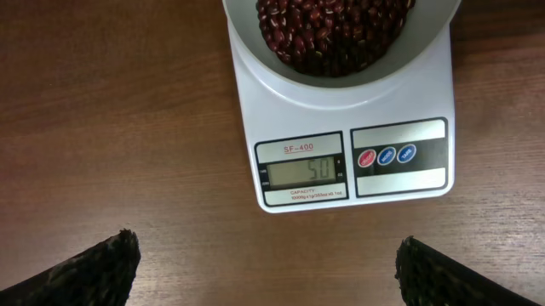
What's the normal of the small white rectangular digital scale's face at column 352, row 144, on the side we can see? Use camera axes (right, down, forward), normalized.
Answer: (-0.11, 0.25, -0.96)
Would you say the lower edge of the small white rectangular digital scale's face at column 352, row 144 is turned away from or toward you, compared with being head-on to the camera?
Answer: away
